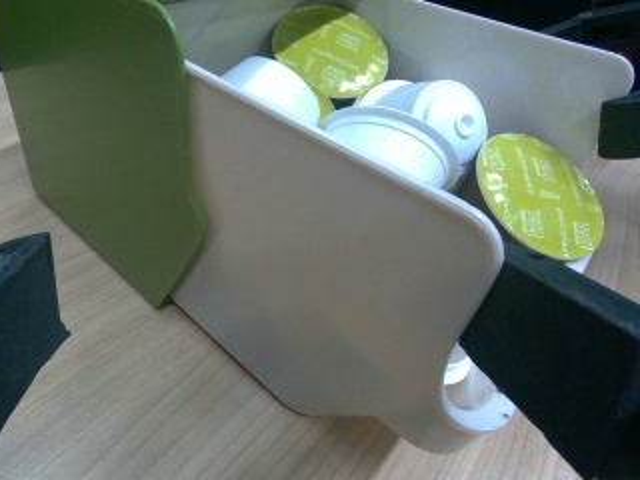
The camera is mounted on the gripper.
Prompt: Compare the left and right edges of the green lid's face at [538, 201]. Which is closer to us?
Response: left

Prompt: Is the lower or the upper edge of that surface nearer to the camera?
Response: lower

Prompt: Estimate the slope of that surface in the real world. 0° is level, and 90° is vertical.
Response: 23 deg

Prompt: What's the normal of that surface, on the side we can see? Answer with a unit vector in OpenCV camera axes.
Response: (0.33, -0.42, -0.85)

